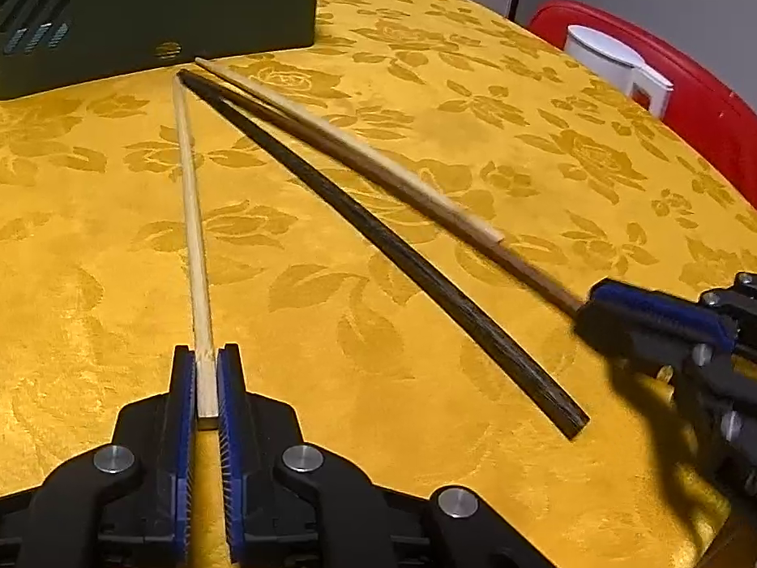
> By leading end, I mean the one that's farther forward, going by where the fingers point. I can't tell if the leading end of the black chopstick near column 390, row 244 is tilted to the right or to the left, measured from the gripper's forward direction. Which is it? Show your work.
Ends: left column 178, row 74; right column 581, row 431
Axis, right to left (right, down, forward): [-0.67, -0.63, 0.40]
Fingers: [-0.35, -0.34, 0.87]
Result: to the left
